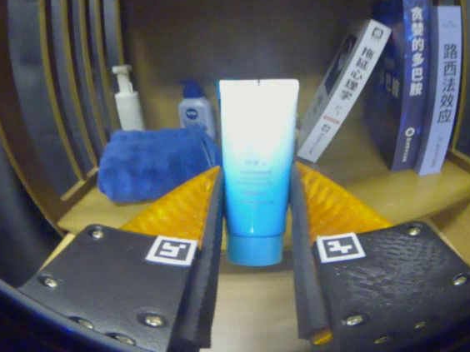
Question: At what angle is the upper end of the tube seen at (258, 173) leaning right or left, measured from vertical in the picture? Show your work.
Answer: Ends: upper (260, 78); lower (256, 266)
Result: Right by 1 degree

